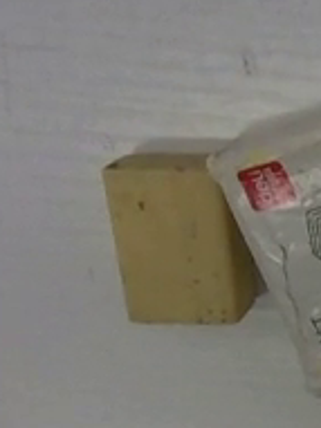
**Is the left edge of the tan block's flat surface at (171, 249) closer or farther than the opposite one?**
Farther.

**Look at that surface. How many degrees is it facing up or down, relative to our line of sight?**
Down by 22°.

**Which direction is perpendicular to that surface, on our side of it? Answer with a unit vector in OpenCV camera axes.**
(-0.38, 0.31, -0.87)

